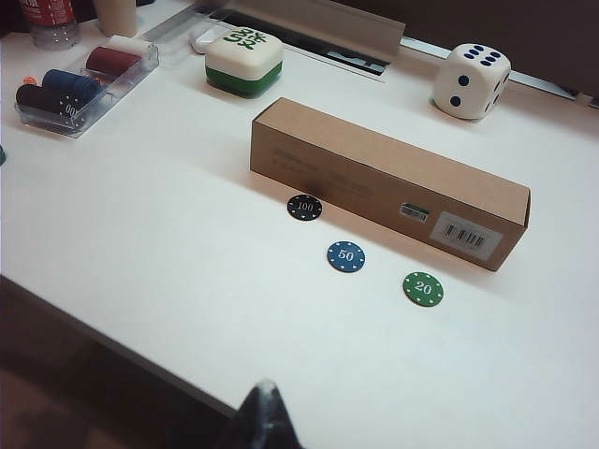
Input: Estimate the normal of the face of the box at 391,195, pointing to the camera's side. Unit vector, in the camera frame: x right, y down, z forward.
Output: (-0.43, 0.60, -0.67)
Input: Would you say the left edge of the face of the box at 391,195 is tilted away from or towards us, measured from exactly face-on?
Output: Away
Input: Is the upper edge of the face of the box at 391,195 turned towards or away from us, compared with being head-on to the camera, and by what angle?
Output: Towards by 35 degrees
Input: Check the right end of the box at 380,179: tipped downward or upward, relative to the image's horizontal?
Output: Down
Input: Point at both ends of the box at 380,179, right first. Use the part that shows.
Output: 522,237 and 251,126
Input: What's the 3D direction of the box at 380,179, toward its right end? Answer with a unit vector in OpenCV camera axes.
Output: (0.89, 0.40, -0.21)
